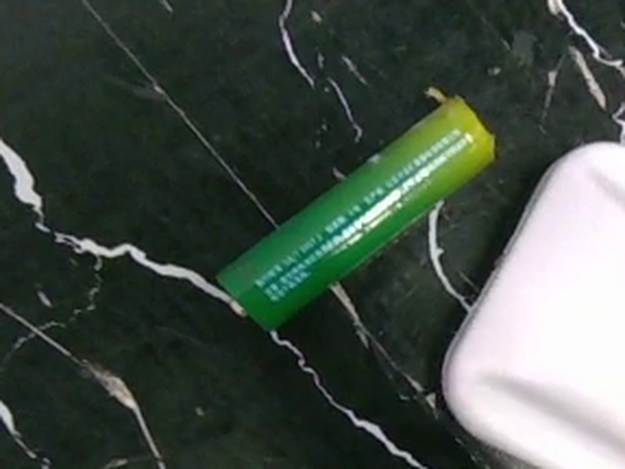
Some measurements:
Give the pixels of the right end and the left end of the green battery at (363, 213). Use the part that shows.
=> (483, 124) and (240, 305)
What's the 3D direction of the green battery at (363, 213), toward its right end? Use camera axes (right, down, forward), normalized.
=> [0.78, -0.62, 0.00]
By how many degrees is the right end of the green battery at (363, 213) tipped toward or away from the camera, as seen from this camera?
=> 3° away
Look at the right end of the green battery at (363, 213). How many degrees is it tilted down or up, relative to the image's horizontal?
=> 37° up
